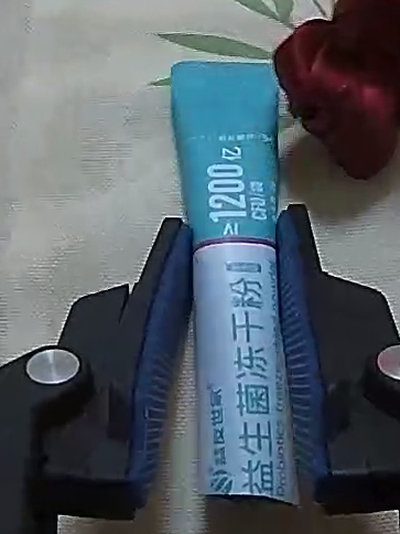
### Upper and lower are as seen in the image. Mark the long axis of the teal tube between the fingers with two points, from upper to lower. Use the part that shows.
<227, 59> and <245, 506>

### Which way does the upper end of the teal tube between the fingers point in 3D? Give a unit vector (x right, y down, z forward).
[-0.01, -0.90, 0.43]

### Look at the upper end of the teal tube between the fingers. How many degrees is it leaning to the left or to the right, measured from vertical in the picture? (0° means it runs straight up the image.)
left by 2 degrees

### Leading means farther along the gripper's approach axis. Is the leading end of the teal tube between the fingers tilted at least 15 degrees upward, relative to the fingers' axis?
yes

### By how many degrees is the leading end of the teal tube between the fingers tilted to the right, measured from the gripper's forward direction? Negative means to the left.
-2

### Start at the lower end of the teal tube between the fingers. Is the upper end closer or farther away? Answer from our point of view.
farther away

